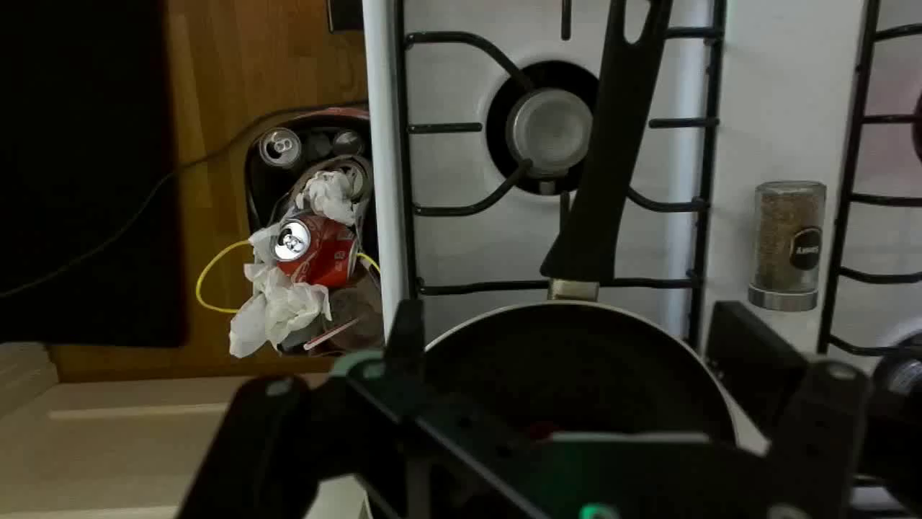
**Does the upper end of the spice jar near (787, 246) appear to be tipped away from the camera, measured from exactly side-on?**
No.

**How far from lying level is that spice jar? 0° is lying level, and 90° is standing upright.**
2 degrees.

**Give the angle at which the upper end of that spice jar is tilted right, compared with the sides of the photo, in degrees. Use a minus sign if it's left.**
4

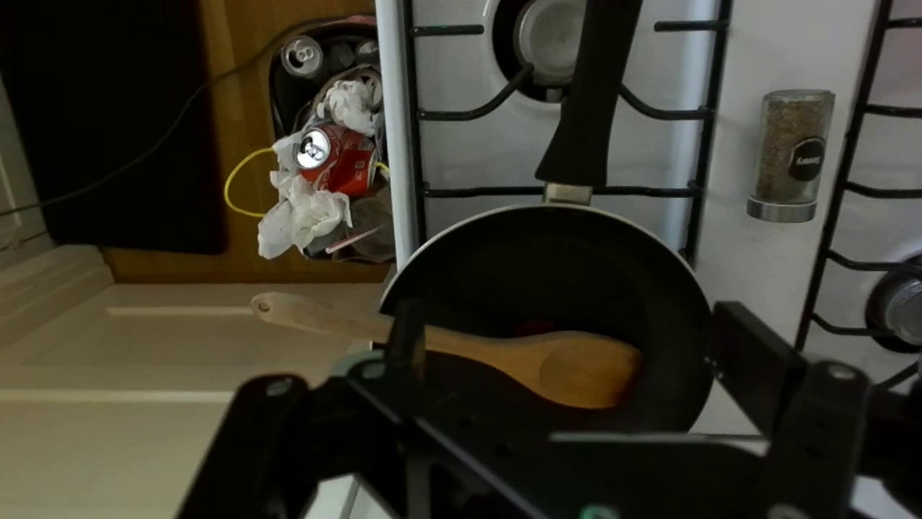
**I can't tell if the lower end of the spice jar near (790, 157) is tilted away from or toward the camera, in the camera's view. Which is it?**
Away.

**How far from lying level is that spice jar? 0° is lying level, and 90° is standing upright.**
2 degrees.

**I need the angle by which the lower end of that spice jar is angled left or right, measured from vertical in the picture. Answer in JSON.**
{"direction": "left", "degrees": 9}

